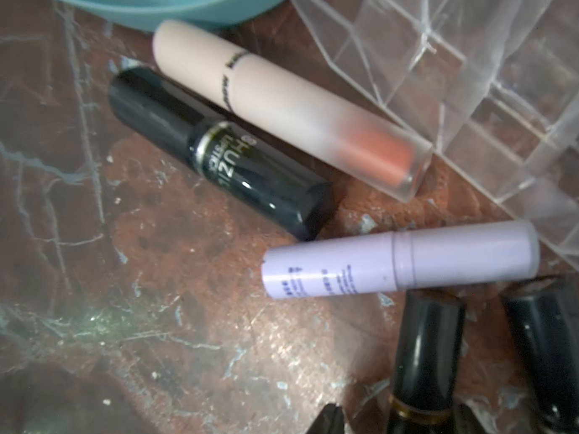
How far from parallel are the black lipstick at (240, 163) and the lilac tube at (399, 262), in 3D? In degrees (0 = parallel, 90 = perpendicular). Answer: 37°
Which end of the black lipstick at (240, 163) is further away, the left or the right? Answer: left
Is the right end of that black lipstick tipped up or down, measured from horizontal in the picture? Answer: down
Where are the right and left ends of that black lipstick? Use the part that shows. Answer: (327, 221) and (113, 79)
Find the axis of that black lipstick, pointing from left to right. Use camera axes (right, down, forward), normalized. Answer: x=0.76, y=0.49, z=-0.42
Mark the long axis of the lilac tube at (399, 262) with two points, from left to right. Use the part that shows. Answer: (262, 276) and (539, 248)
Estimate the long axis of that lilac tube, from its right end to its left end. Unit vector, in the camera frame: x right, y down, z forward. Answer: x=-0.91, y=0.12, z=0.41
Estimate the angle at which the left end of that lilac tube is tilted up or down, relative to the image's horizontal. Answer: 6° down
